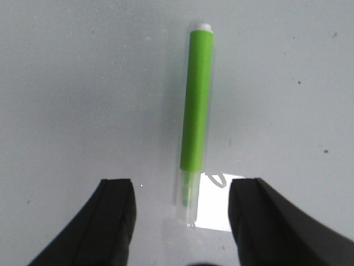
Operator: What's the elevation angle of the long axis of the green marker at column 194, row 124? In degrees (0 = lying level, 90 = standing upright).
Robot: 5 degrees.
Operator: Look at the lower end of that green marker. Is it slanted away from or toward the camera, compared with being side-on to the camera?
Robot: Away from the camera.
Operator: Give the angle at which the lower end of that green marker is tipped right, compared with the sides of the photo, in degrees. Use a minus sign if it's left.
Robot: -5
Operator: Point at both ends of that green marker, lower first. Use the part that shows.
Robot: column 186, row 223 and column 203, row 23
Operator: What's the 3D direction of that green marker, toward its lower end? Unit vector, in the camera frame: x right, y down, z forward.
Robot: x=-0.07, y=0.98, z=0.18
